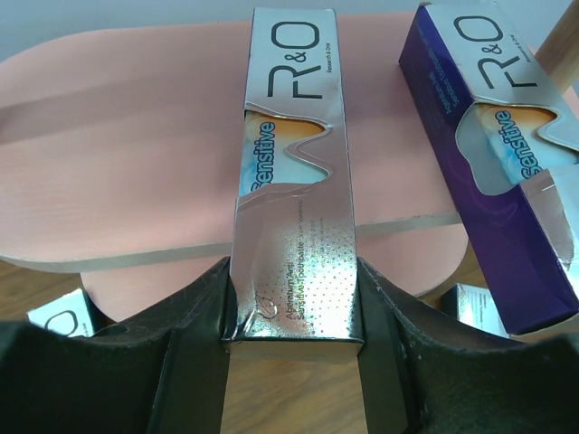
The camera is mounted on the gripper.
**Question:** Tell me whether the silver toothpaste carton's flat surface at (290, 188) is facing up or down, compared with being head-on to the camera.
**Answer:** Up.

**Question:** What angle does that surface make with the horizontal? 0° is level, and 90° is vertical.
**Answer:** 1°.

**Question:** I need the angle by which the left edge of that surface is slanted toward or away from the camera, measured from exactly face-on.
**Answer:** 1° toward.

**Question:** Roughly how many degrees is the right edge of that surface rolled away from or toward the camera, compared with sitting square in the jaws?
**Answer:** 2° away.

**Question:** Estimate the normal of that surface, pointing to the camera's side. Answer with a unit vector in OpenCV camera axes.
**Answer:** (0.02, -0.49, -0.87)

